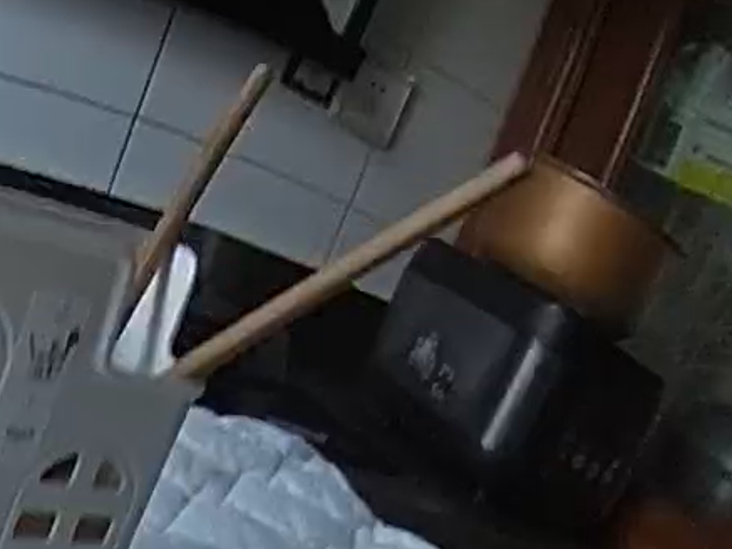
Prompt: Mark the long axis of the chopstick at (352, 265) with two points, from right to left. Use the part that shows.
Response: (528, 160) and (176, 380)

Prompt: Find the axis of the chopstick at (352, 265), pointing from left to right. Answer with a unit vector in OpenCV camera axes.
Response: x=0.83, y=-0.56, z=-0.05

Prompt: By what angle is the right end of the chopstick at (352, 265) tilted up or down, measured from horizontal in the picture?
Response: 32° up.

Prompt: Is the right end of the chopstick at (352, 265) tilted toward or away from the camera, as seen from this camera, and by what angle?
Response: 3° toward the camera.

